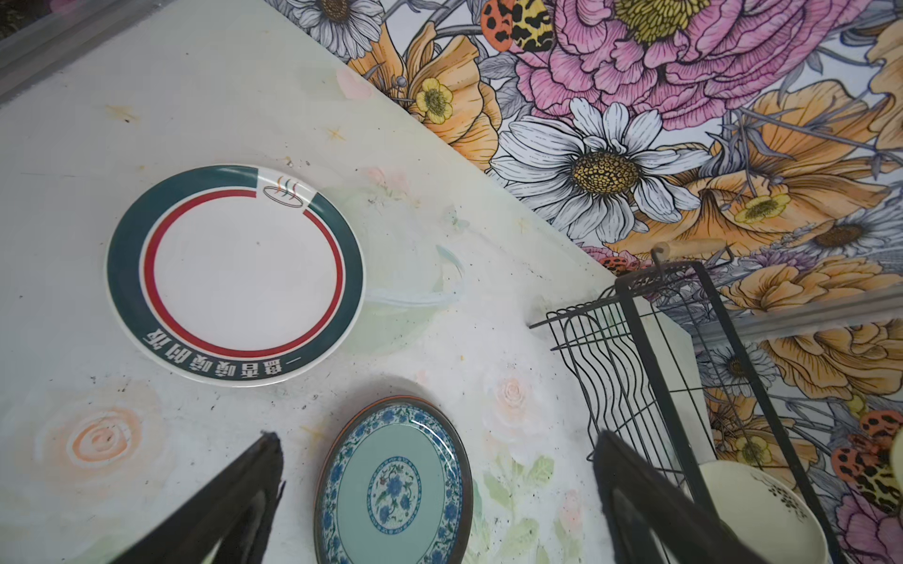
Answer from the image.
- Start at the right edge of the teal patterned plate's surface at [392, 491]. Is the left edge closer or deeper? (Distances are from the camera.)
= closer
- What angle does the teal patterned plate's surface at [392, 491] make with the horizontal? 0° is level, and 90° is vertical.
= 3 degrees
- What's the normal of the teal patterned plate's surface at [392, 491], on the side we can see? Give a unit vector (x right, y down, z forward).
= (0.61, -0.36, -0.71)
